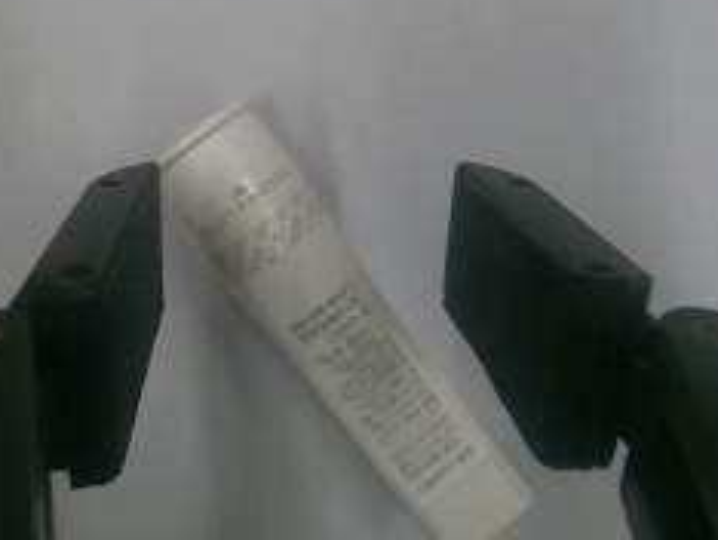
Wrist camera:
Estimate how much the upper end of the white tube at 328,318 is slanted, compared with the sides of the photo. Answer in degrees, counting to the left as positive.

36

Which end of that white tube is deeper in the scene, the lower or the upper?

Lower.

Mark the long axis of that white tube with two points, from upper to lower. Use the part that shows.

195,130 and 486,539

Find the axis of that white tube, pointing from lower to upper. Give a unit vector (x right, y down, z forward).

x=-0.55, y=-0.79, z=-0.28

